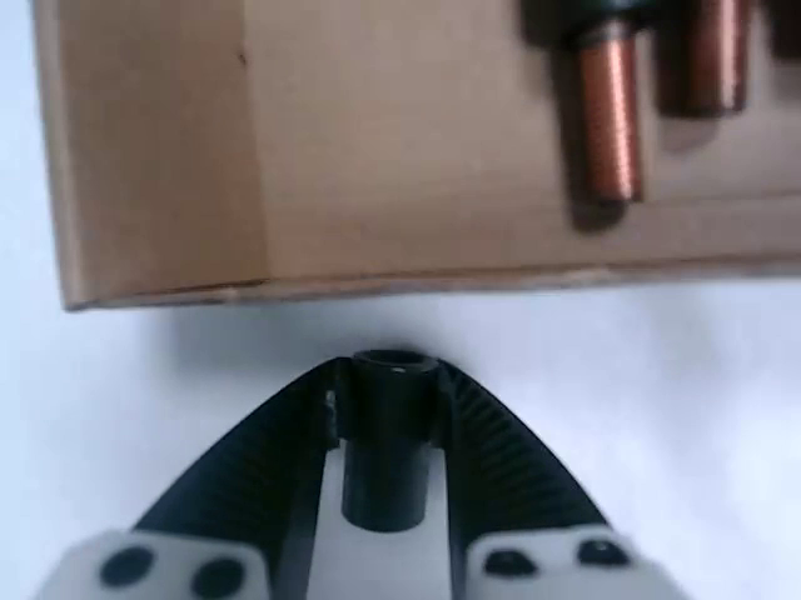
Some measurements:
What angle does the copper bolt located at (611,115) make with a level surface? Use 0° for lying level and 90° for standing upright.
6 deg
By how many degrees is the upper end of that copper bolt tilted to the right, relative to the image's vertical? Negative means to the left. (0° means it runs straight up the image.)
-2
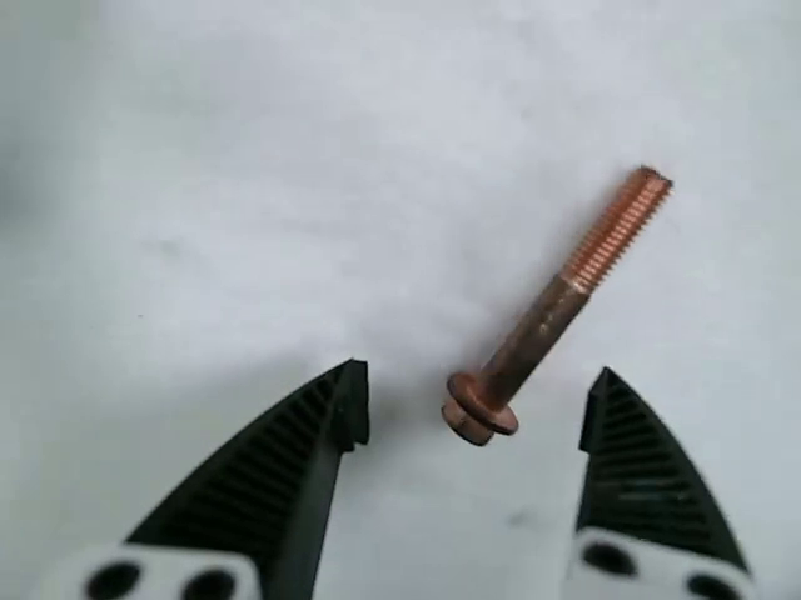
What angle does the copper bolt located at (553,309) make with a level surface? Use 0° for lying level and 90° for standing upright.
8 deg
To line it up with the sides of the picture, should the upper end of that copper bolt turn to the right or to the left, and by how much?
turn it left by 38 deg
